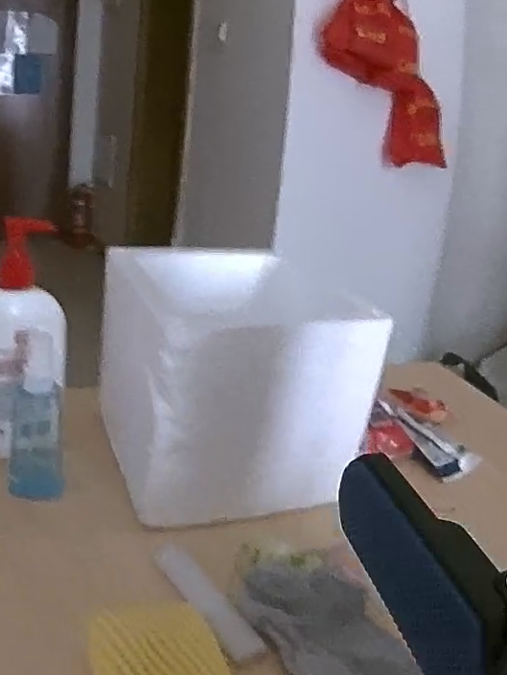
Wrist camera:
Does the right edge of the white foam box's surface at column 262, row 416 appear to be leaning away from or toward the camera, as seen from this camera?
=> away
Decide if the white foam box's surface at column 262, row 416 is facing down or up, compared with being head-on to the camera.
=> down
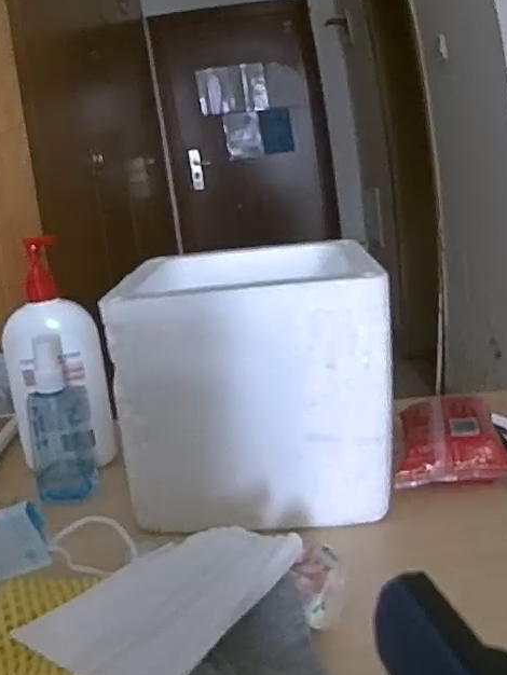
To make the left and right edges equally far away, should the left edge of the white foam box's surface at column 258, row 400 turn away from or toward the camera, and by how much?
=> turn it toward the camera by 2°
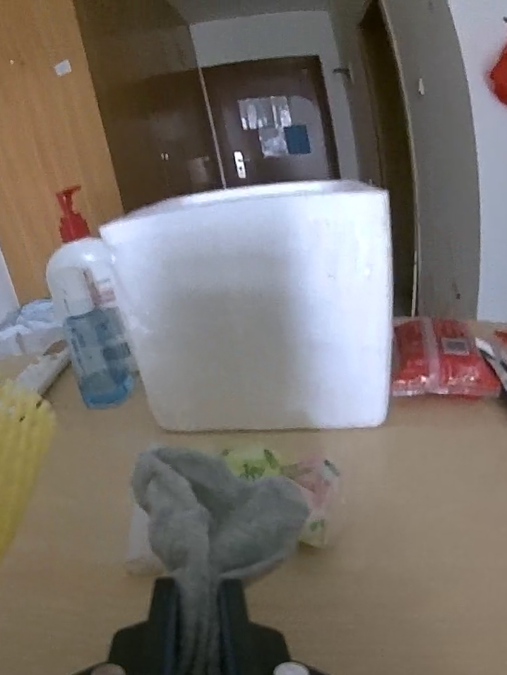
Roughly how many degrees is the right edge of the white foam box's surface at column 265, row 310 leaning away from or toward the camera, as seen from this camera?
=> toward by 5°
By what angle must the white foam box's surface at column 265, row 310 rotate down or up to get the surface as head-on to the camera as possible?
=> turn it up by 20°
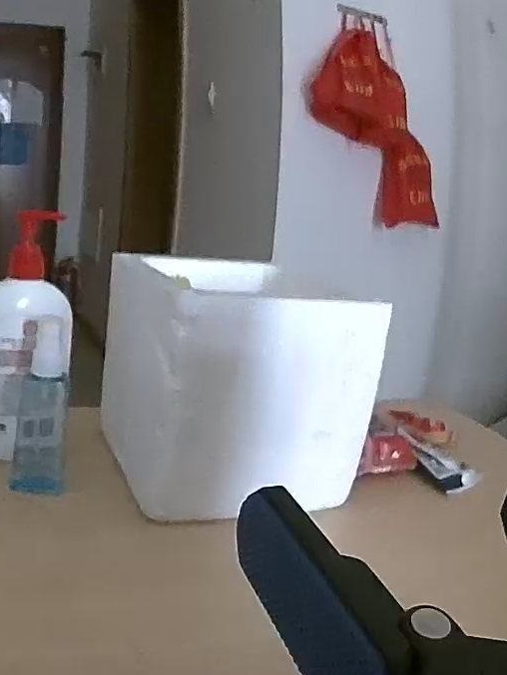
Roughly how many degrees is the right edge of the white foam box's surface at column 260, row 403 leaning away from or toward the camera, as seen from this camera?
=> away by 27°
